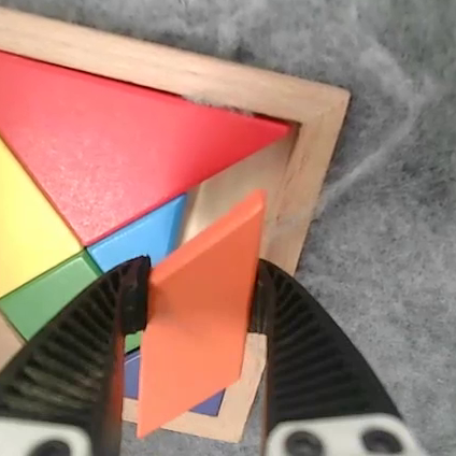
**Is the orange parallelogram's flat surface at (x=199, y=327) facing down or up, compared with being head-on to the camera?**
down

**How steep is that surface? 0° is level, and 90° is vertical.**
13 degrees

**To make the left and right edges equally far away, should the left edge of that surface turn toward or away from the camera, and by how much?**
turn it 5 degrees away from the camera

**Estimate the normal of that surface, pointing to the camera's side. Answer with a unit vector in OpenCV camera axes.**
(0.11, 0.54, -0.84)

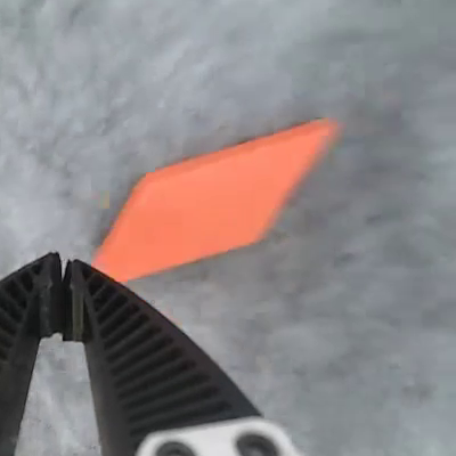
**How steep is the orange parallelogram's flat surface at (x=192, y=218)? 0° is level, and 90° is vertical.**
0 degrees

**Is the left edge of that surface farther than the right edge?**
no

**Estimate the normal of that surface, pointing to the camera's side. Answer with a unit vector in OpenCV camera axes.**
(0.32, 0.40, -0.86)

